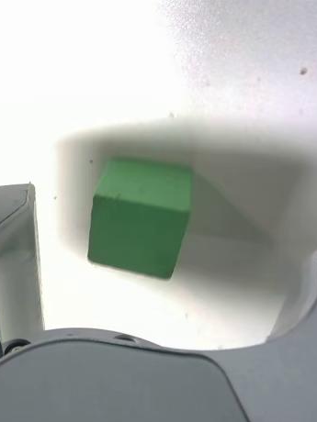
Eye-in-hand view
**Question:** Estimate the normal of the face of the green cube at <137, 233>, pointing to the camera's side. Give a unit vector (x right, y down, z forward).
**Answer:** [-0.08, 0.51, -0.85]

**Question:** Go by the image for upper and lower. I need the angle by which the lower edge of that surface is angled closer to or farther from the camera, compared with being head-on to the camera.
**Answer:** 35° farther.

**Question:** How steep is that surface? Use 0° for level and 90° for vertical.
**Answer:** 2°.

